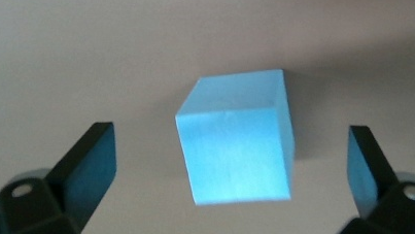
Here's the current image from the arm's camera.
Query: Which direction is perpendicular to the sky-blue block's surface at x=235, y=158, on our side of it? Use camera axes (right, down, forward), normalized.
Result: x=-0.23, y=0.40, z=-0.89
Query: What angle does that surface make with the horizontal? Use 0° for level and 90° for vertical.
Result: 4 degrees
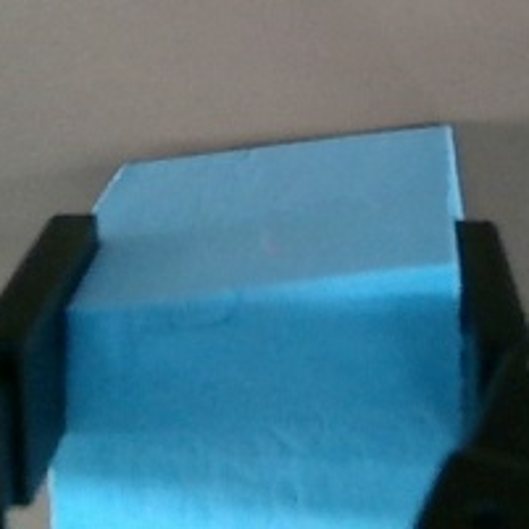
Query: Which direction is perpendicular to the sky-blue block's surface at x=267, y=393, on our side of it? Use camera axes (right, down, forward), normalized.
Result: x=-0.13, y=0.24, z=-0.96
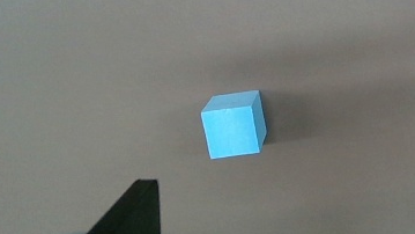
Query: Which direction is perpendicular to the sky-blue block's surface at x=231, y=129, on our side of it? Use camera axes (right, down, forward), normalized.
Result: x=-0.25, y=0.36, z=-0.90
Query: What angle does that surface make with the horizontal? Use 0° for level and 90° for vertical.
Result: 3 degrees
